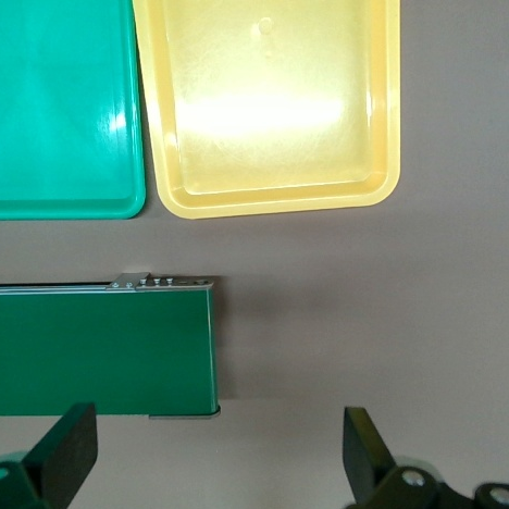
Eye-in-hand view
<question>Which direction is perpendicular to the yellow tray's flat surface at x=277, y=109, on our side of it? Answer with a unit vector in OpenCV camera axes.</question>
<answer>[-0.02, 0.22, -0.97]</answer>
